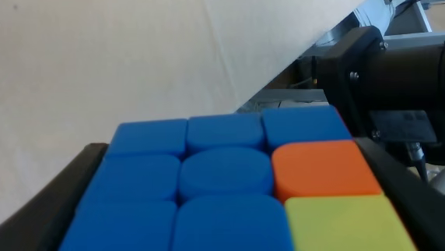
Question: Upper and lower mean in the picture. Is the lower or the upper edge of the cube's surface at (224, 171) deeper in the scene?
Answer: upper

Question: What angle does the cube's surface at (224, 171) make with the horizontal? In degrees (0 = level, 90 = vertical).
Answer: 75 deg

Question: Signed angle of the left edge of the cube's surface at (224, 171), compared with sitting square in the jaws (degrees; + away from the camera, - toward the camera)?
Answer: 2

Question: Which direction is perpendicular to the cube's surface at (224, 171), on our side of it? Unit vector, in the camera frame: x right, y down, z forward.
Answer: x=-0.06, y=-0.89, z=-0.46

